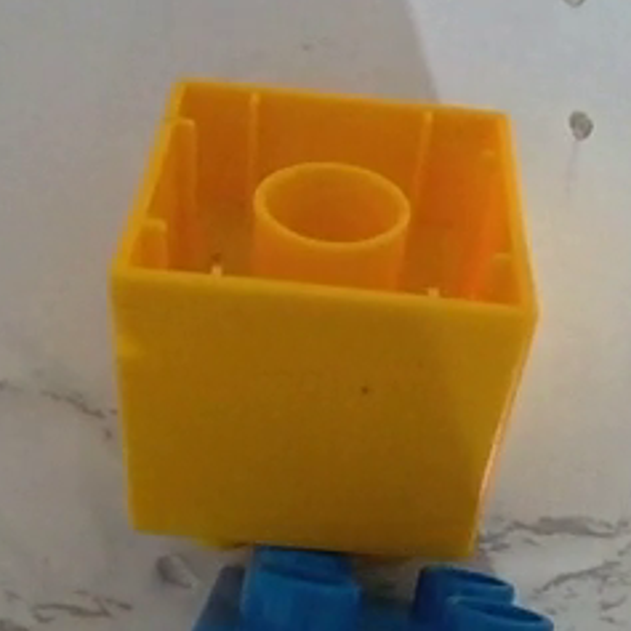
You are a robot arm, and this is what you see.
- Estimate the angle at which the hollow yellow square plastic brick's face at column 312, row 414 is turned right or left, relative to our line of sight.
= Left by 5 degrees.
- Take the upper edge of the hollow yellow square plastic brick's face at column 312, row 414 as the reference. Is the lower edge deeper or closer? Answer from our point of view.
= Deeper.
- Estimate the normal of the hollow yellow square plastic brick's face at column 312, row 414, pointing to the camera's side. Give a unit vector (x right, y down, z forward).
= [-0.07, 0.58, -0.82]
